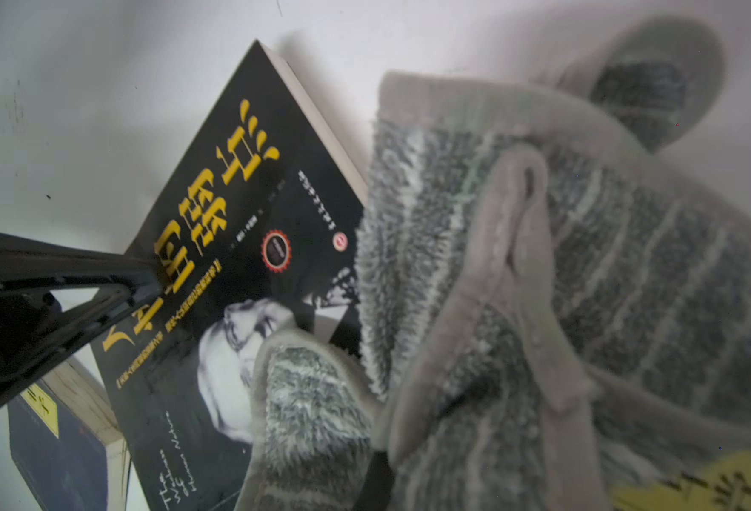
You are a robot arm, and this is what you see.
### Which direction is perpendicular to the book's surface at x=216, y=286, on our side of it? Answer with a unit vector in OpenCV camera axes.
(-0.48, 0.06, -0.88)

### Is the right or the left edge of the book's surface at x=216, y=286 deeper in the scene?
left

